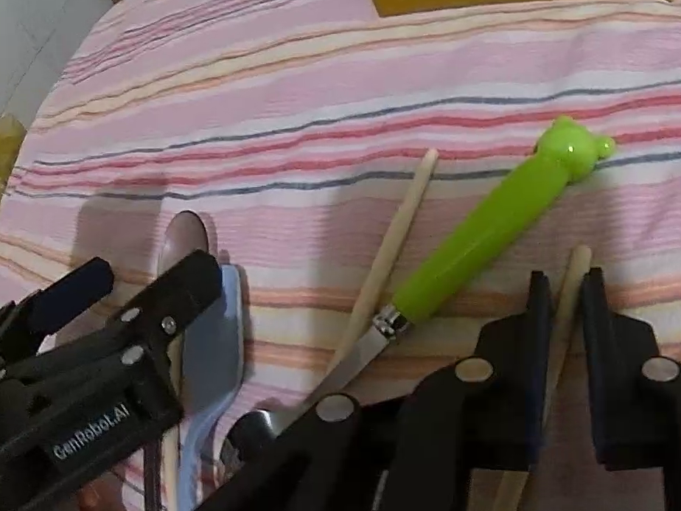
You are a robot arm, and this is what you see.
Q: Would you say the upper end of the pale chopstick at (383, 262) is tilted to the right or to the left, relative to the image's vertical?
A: To the right
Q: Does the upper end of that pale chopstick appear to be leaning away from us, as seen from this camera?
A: Yes
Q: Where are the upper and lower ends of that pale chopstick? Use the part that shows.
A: (436, 150) and (336, 374)
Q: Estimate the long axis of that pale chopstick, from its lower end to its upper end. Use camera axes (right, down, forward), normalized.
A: (0.45, -0.88, 0.16)
